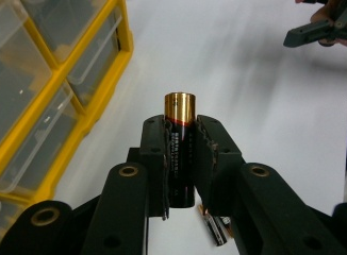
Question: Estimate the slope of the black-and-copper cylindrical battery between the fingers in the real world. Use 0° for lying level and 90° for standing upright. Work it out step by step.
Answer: Ends: lower x=180, y=207; upper x=181, y=92
Axis, upper to lower (right, down, forward): x=0.00, y=0.99, z=0.10
Up: x=0.08, y=-0.40, z=-0.91
Result: 30°.

